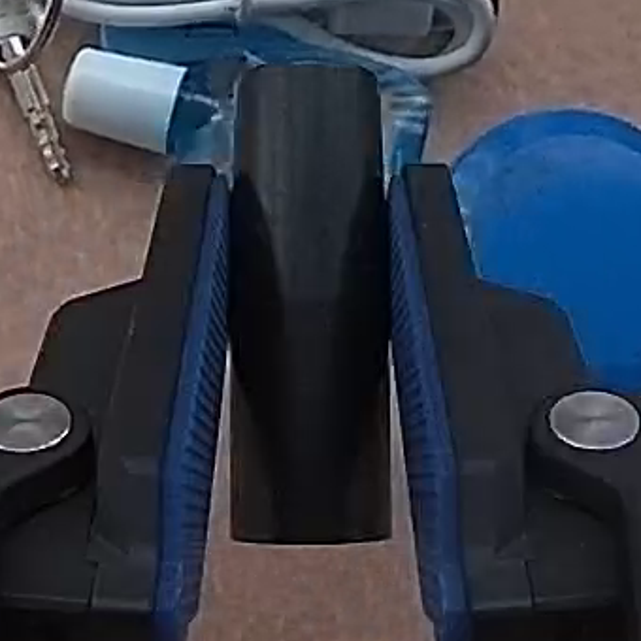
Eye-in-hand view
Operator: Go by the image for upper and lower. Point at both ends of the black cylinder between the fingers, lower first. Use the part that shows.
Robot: (314,544) and (303,65)
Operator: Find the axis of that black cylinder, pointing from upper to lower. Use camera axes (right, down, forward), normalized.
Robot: (0.02, 1.00, -0.05)
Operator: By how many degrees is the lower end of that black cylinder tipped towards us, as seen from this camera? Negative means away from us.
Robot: 4
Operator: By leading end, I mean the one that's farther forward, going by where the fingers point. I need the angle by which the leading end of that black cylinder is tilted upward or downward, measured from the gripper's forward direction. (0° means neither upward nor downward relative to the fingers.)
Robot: Up by 51°
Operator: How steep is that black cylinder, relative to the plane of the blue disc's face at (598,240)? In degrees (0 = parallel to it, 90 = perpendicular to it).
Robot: 9°
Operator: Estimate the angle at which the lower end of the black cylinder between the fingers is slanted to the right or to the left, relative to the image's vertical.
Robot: Right by 1°
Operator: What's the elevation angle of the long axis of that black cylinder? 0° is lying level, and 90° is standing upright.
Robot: 9°
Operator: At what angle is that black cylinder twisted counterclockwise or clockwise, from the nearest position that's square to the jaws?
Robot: CCW by 2°
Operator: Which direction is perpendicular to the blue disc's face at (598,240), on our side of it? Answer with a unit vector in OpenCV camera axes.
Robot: (0.17, -0.21, -0.96)
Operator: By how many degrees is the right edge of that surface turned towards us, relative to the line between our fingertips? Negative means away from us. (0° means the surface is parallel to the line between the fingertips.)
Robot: -8
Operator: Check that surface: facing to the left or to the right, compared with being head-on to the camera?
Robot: Right
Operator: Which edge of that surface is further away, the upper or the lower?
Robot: Upper
